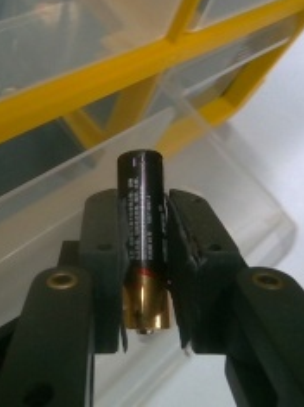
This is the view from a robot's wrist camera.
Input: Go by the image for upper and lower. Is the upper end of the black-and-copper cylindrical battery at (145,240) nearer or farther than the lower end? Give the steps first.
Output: Ends: upper (142,151); lower (148,333)
Axis, lower to upper (right, down, forward): (-0.04, -0.94, 0.33)
Result: farther
